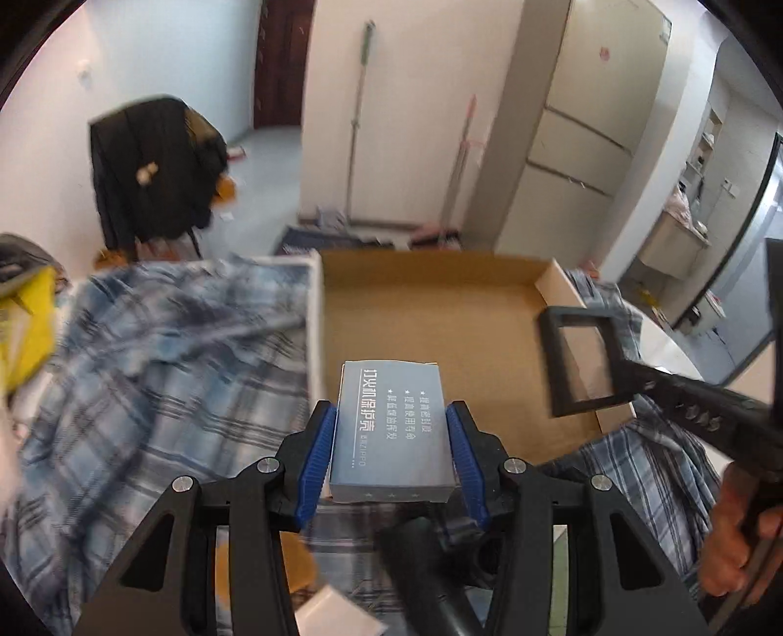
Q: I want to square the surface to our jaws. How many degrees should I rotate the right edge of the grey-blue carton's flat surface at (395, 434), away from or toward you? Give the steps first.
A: Normal (right, down, forward): [0.04, -0.83, -0.56]
Line between the fingertips: [1.00, 0.01, 0.01]
Result: Turn it toward me by 2 degrees
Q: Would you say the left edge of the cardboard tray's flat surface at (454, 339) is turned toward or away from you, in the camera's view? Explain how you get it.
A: Normal (right, down, forward): [0.16, -0.62, -0.77]
Result: Toward me
